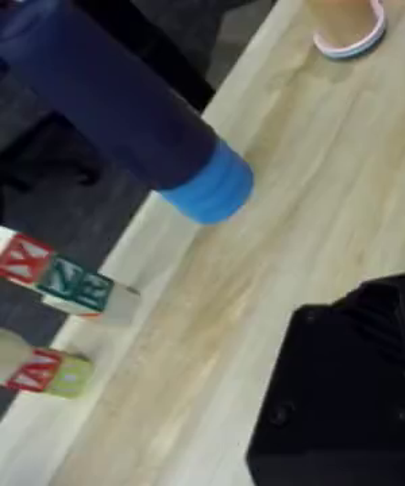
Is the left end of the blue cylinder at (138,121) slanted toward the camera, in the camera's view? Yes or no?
Yes.
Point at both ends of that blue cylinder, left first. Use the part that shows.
(9,6) and (237,209)
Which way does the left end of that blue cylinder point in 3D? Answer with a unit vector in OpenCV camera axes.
(-0.64, -0.53, -0.56)
